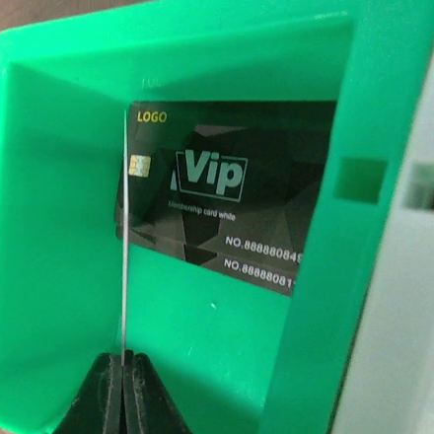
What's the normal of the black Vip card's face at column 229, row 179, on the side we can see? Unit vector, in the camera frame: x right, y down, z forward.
x=-0.46, y=0.02, z=-0.89

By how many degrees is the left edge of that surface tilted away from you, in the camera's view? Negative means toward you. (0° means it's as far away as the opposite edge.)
26

